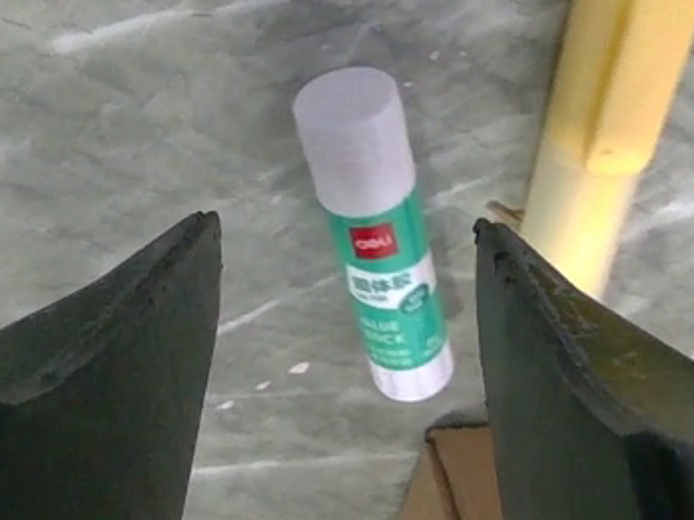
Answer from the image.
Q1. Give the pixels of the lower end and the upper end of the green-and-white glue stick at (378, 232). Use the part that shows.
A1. (419, 400) and (339, 69)

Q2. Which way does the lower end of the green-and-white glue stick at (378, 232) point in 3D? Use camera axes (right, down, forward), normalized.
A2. x=0.20, y=0.71, z=0.67

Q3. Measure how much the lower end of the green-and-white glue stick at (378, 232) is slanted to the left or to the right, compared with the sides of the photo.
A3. 13 degrees right.

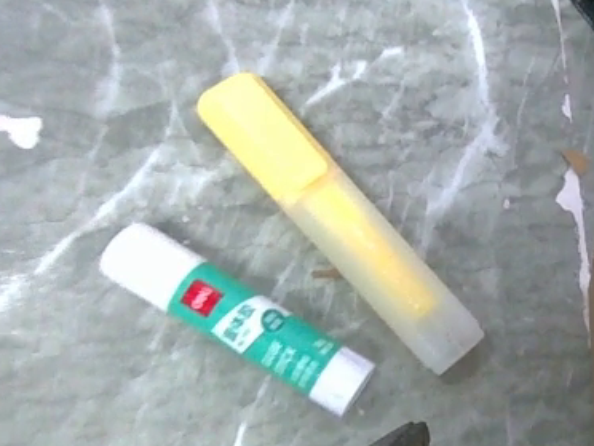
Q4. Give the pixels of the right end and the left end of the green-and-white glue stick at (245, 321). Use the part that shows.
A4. (361, 391) and (110, 241)

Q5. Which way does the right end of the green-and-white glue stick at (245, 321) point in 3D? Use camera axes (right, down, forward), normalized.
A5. x=0.81, y=0.52, z=-0.26

